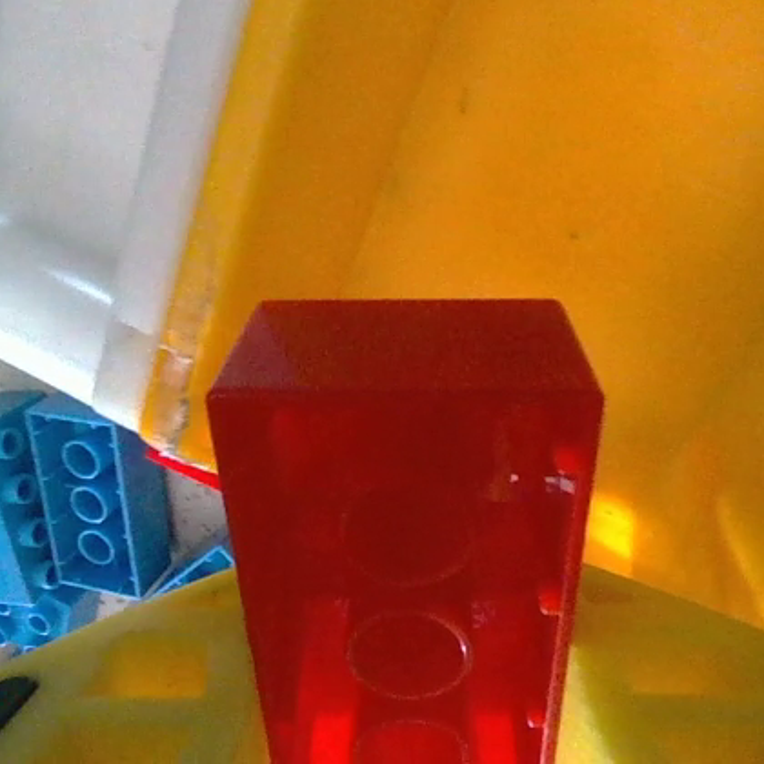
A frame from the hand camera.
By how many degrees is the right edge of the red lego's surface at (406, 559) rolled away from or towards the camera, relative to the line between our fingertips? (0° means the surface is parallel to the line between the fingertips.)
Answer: 1° towards.
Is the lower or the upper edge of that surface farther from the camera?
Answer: Lower.
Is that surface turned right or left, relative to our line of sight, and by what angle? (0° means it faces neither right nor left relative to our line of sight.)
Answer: 2° left.
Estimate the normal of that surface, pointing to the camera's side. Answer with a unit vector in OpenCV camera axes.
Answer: (-0.05, 0.45, -0.89)
